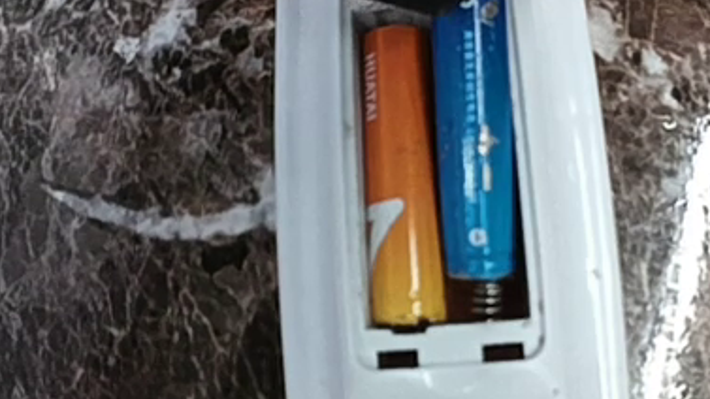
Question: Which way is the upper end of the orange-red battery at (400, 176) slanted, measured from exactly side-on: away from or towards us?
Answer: Away

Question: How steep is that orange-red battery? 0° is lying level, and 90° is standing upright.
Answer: 1°

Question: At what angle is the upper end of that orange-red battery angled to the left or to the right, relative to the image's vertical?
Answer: 2° left

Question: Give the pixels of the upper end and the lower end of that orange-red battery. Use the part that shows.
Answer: (395, 26) and (408, 326)

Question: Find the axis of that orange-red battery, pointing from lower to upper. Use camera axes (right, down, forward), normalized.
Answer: x=-0.03, y=-0.98, z=0.19

